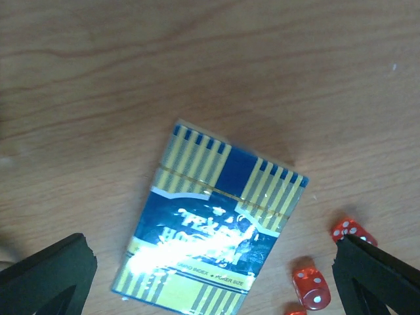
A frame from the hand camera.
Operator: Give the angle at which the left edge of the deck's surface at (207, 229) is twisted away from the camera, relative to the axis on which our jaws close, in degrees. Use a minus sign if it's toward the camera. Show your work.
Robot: Normal (right, down, forward): (0.05, 0.23, -0.97)
Line between the fingertips: (1.00, 0.01, -0.02)
Result: -4
